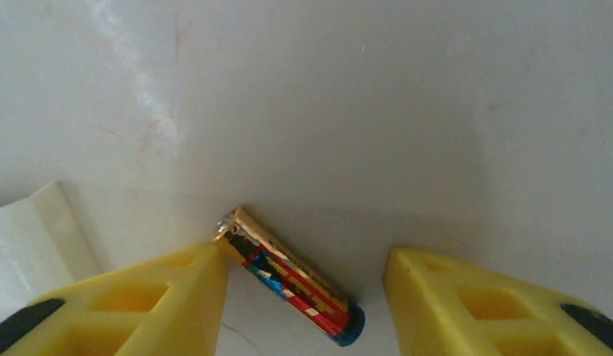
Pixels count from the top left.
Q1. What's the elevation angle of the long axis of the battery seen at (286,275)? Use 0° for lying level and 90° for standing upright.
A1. 5°

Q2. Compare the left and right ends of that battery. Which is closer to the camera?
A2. The left end

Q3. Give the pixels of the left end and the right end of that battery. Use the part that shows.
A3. (220,220) and (358,335)

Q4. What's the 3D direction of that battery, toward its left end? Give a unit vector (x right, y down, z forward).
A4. x=-0.74, y=-0.65, z=-0.18

